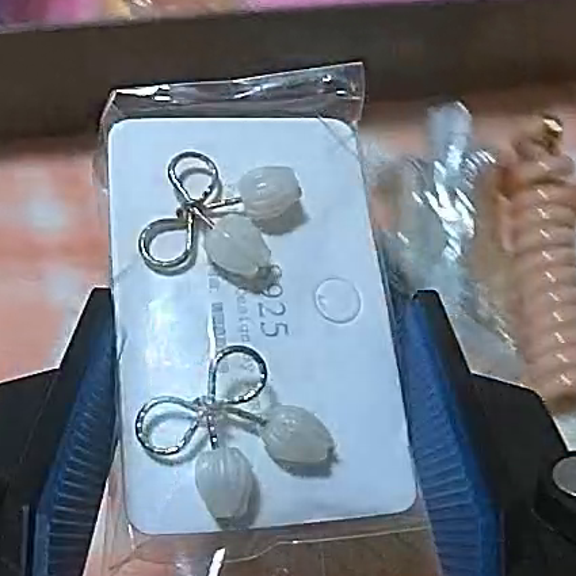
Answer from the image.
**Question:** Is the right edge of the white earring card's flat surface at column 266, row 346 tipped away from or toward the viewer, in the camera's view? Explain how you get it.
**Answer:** Normal (right, down, forward): x=0.20, y=-0.34, z=-0.92
Result: Away.

